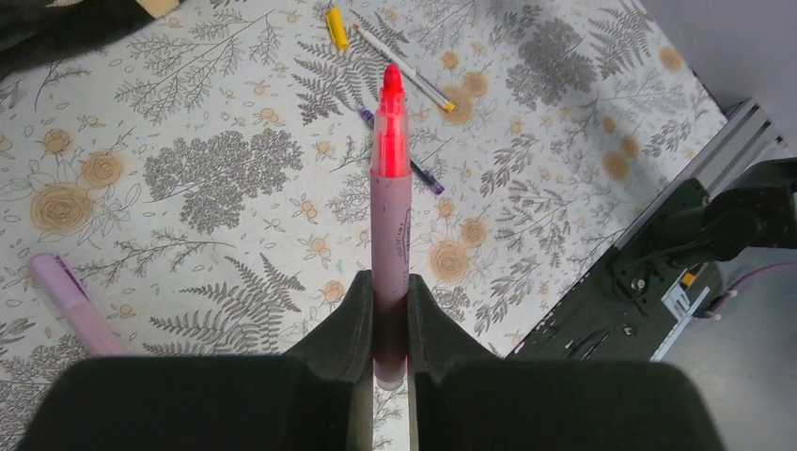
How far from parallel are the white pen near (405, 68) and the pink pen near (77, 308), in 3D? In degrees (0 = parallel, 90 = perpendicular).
17°
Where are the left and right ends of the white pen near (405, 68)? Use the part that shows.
(355, 24) and (452, 110)
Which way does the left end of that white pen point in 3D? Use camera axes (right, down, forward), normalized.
(-0.76, -0.64, -0.08)
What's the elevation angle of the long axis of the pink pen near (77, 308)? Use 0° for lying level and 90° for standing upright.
2°
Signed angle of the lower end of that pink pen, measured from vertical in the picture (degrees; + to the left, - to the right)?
-34
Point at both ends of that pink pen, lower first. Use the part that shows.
(113, 360) and (40, 254)
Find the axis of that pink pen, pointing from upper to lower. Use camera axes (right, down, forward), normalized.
(0.55, 0.84, 0.02)
